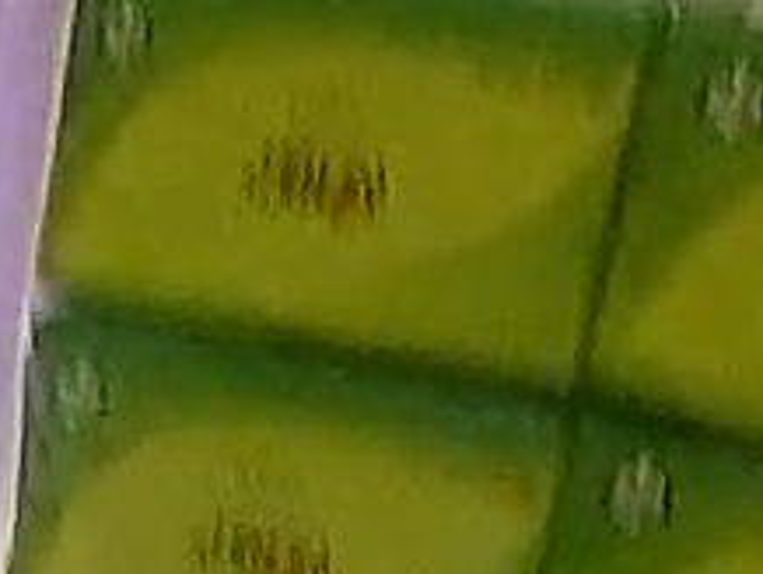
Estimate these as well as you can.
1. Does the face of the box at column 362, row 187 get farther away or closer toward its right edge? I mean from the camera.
Closer.
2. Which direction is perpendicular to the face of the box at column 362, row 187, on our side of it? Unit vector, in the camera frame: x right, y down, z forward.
[-0.52, 0.08, -0.85]
